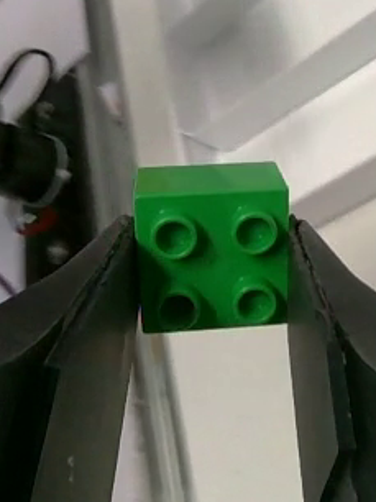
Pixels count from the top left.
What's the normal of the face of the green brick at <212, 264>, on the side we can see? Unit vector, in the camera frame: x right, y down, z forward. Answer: x=-0.01, y=0.34, z=-0.94
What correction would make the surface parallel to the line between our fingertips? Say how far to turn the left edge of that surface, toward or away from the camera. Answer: Turn it away from the camera by 4 degrees
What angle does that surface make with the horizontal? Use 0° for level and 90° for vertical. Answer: 52 degrees
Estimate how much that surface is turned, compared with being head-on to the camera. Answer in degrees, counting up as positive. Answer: -21
